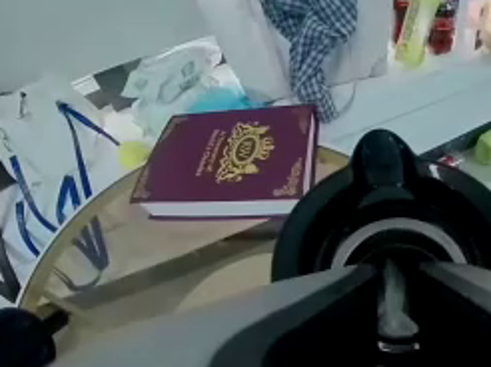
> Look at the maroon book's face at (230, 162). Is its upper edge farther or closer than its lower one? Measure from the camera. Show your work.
Normal (right, down, forward): x=-0.34, y=-0.56, z=-0.75
Result: Farther
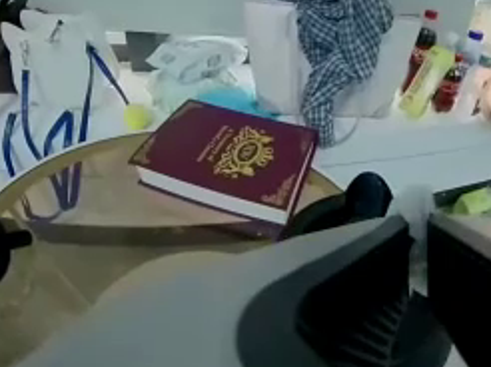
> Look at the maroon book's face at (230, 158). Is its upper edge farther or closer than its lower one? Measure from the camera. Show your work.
Normal (right, down, forward): x=-0.09, y=-0.63, z=-0.77
Result: Farther
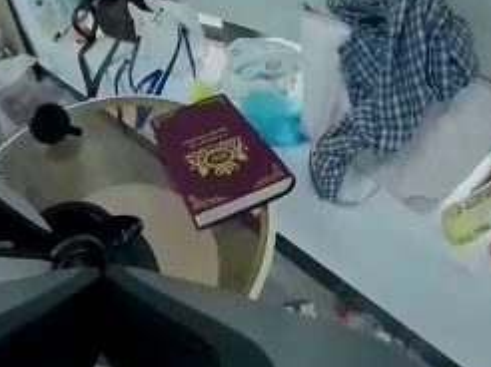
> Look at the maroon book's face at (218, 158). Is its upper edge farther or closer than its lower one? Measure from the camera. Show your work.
Normal (right, down, forward): x=0.03, y=-0.58, z=-0.82
Result: Farther
